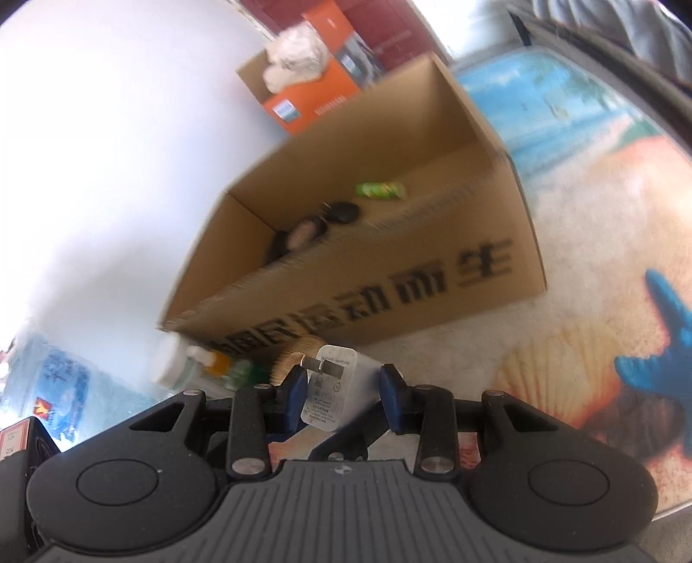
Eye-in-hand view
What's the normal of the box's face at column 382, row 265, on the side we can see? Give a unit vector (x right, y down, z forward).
x=-0.06, y=0.81, z=-0.58
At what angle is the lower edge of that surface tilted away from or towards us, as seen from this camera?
51 degrees away
